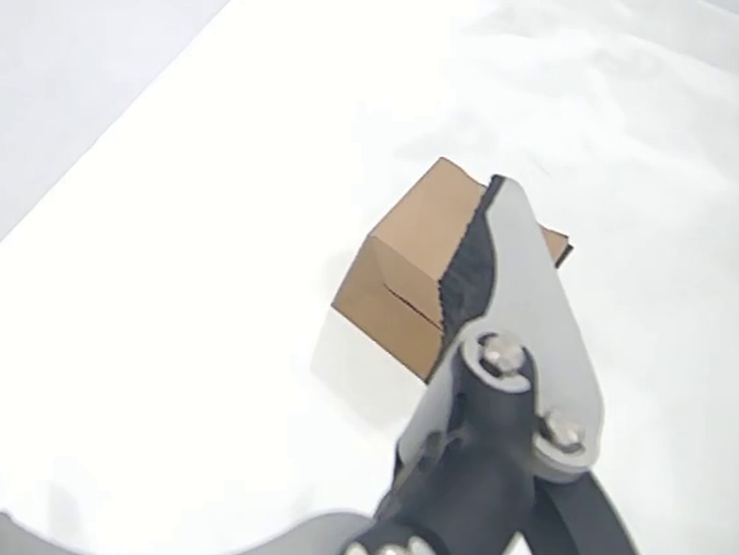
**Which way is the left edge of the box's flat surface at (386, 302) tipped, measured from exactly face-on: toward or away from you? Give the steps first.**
Normal (right, down, forward): x=-0.52, y=0.62, z=-0.59
Result: away

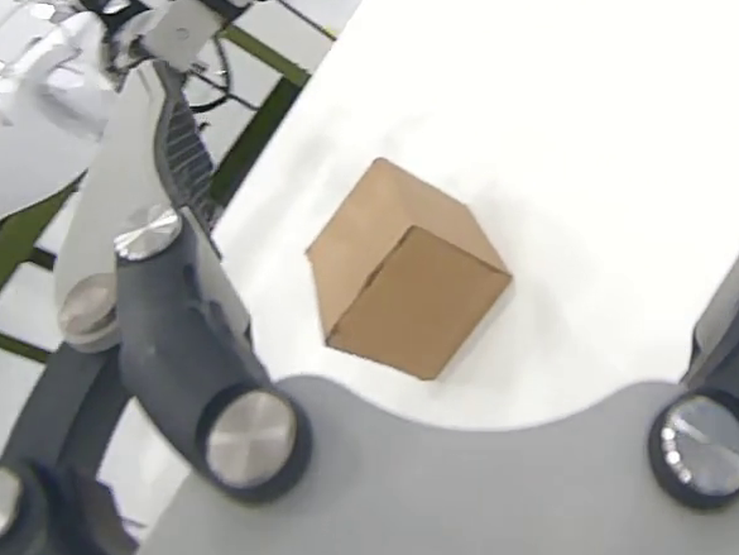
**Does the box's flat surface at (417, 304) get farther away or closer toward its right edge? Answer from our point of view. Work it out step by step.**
Normal (right, down, forward): x=0.16, y=0.59, z=-0.79
Result: farther away

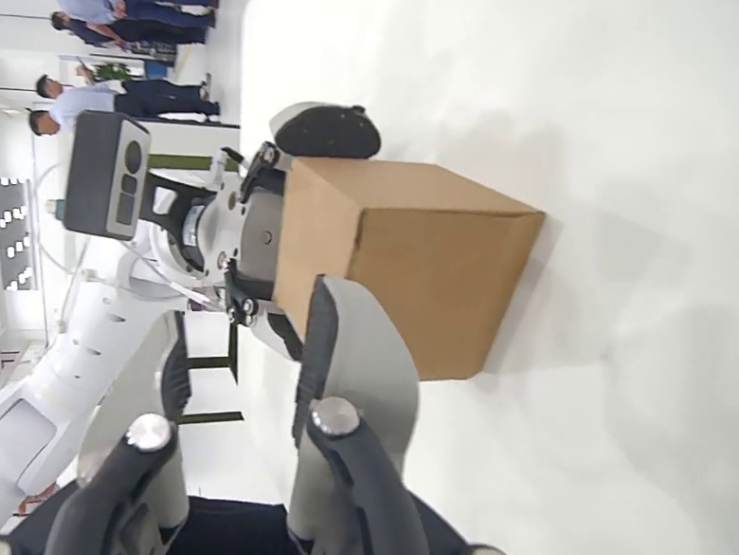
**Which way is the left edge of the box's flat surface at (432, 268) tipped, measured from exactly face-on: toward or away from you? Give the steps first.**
Normal (right, down, forward): x=0.36, y=0.46, z=-0.81
Result: toward

